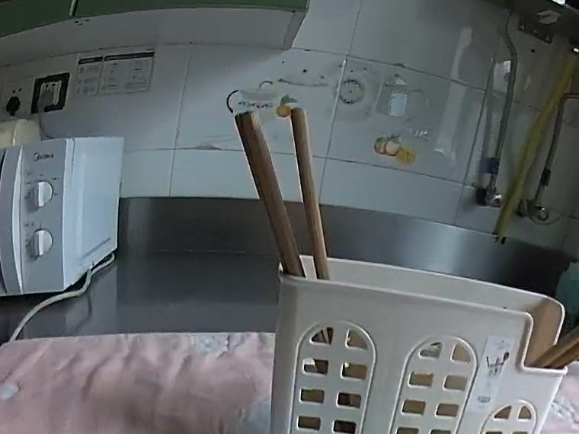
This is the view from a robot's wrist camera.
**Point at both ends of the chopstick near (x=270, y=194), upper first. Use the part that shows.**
(x=244, y=111) and (x=297, y=278)

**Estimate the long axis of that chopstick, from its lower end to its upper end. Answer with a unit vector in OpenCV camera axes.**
[-0.28, -0.89, -0.37]

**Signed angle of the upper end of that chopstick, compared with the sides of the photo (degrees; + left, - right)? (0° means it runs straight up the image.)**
18

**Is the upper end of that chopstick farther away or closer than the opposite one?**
closer

